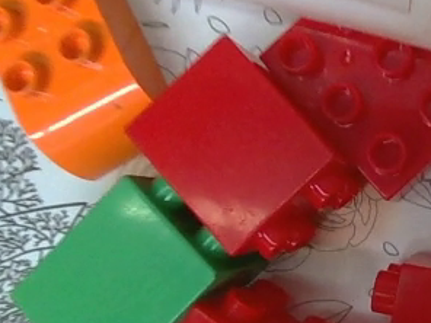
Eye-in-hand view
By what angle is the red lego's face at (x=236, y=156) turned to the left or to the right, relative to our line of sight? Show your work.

Normal (right, down, forward): [-0.42, -0.07, -0.90]
Result: 23 degrees left.

